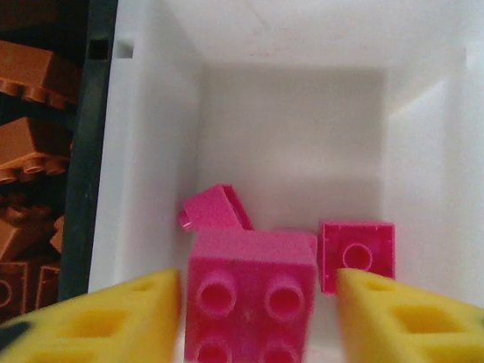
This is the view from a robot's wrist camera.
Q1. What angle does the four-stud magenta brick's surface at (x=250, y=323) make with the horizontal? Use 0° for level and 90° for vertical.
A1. 10 deg

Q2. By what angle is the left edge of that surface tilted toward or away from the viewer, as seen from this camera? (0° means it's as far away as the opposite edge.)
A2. away from the viewer by 3 deg

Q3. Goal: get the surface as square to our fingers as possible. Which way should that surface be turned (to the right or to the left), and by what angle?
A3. turn it to the right by 2 deg

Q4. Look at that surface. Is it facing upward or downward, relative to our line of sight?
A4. downward

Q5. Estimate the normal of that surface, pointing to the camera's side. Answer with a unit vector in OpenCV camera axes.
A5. [-0.07, 0.12, -0.99]

